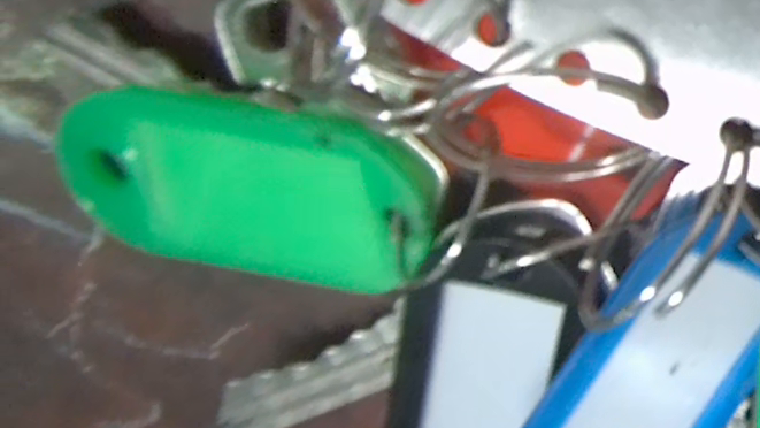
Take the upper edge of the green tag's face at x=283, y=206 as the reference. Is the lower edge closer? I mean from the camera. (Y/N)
N
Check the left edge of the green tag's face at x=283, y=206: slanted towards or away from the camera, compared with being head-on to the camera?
Away.
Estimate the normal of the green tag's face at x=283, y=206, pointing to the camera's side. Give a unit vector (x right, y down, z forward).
(-0.65, 0.48, -0.59)
